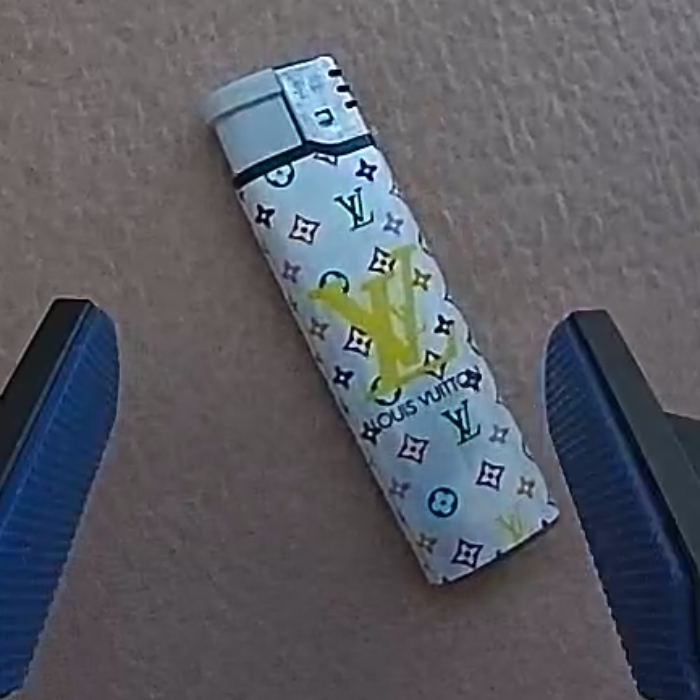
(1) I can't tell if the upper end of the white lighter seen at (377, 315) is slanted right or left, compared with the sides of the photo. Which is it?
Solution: left
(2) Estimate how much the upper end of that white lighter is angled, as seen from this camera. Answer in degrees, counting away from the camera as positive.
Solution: 0
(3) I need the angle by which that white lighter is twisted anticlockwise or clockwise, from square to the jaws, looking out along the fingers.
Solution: 29 degrees anticlockwise
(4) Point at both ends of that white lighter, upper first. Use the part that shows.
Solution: (262, 66) and (495, 562)
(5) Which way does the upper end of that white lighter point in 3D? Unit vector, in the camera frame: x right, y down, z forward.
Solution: [-0.42, -0.91, -0.01]
